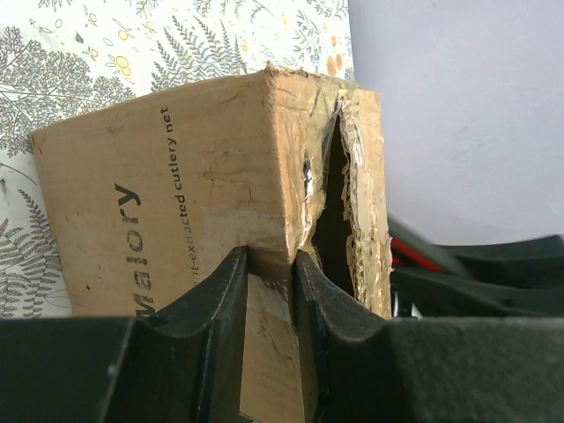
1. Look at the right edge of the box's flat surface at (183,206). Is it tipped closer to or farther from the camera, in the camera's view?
closer to the camera
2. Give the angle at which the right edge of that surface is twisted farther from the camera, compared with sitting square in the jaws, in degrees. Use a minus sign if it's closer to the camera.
-35
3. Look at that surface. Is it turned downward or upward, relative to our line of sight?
downward
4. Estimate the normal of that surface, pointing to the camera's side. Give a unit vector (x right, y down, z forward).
x=-0.57, y=0.24, z=-0.79
